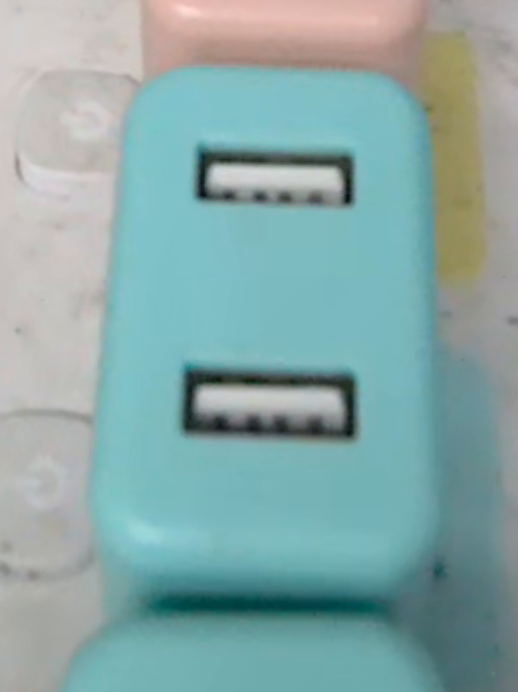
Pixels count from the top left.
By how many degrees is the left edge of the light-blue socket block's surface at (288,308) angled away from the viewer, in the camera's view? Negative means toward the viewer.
-2

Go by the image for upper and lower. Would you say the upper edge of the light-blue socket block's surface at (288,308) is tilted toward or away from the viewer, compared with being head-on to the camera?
away from the viewer

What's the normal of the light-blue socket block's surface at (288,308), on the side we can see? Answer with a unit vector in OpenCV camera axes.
[0.01, -0.41, -0.91]

